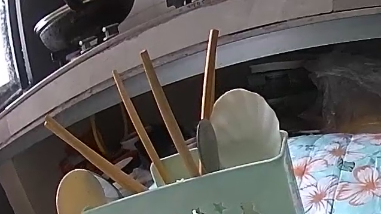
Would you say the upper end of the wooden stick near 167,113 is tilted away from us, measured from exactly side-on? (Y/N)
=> N
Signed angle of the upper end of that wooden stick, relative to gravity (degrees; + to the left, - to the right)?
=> 7
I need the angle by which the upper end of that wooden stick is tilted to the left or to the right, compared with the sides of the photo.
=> To the left by 23 degrees
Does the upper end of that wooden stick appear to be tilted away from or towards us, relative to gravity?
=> Towards us
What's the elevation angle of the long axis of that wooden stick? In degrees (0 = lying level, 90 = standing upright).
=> 66 degrees
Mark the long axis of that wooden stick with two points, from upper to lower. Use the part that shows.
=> 142,50 and 195,175
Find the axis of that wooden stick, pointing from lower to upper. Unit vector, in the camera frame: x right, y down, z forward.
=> x=-0.33, y=-0.78, z=-0.53
